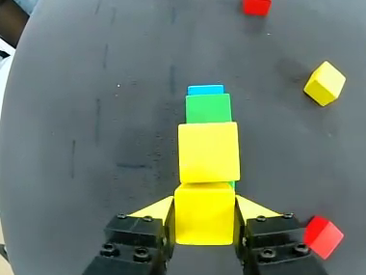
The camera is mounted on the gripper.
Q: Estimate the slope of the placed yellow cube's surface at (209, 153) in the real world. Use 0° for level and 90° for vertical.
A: 5°.
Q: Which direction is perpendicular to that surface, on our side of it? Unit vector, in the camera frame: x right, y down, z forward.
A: x=-0.16, y=-0.05, z=-0.99
